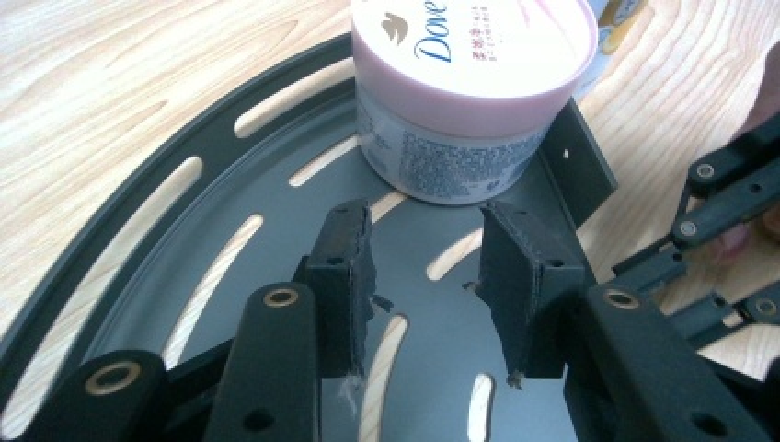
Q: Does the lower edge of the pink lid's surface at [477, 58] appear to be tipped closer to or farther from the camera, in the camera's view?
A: Closer.
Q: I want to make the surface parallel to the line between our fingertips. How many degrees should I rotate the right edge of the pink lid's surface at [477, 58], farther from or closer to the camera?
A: Turn it closer to the camera by 3°.
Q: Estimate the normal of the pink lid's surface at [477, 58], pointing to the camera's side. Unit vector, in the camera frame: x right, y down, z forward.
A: [0.06, -0.46, -0.89]
